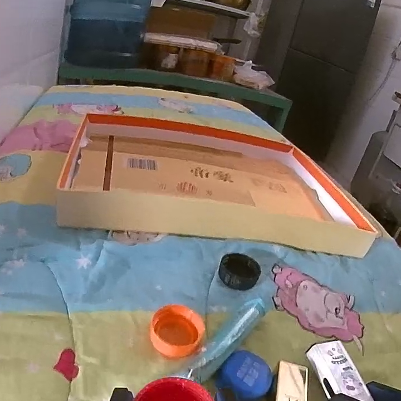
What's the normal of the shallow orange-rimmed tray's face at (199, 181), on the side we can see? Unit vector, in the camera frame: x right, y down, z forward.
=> (0.23, -0.88, -0.42)
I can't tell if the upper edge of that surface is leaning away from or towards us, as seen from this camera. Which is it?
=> Away
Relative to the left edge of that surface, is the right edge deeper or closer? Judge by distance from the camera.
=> Deeper
